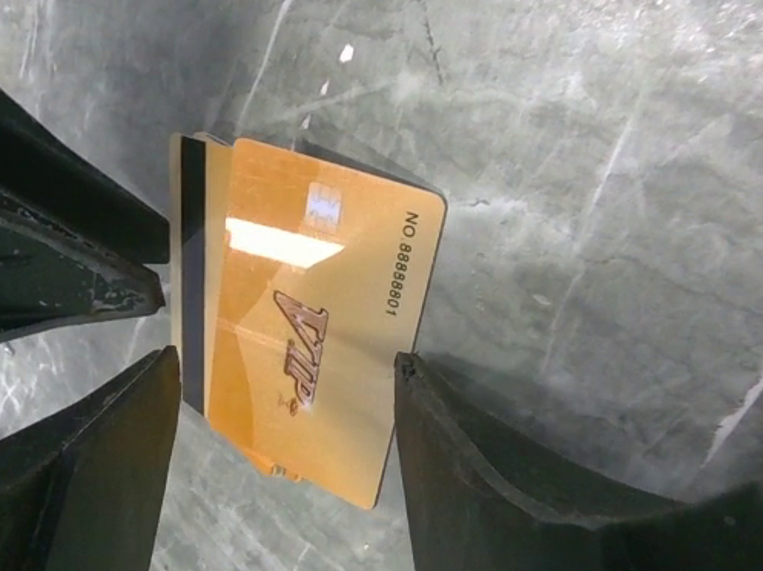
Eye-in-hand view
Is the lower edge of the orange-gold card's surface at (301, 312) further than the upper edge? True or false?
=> true
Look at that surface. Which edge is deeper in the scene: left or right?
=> left
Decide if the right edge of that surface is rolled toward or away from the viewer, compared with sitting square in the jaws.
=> toward
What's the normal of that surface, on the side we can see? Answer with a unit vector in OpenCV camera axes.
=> (-0.54, 0.20, -0.82)
